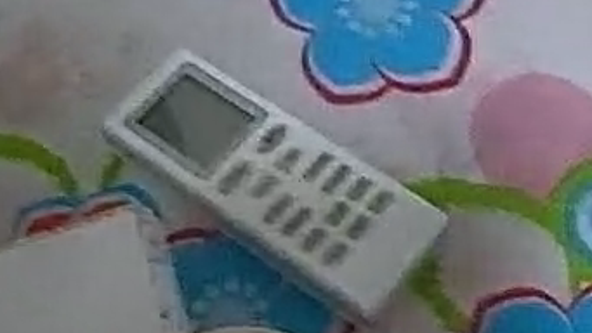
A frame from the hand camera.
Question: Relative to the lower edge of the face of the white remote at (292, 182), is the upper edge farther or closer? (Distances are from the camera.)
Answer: farther

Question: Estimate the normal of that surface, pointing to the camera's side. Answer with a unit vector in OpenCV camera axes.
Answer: x=-0.07, y=-0.53, z=-0.85

